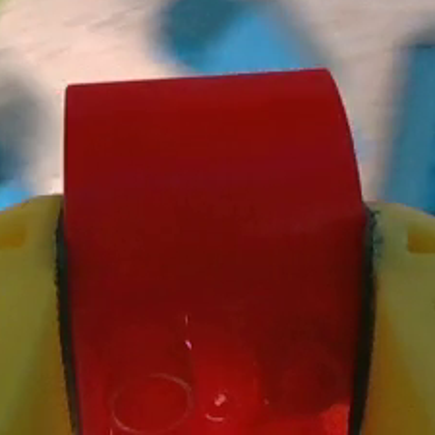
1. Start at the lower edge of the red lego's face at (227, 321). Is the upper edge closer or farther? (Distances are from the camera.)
Closer
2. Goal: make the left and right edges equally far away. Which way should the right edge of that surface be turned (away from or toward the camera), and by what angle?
Turn it toward the camera by 8°
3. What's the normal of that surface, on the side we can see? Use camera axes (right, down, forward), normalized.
(0.11, 0.37, -0.92)
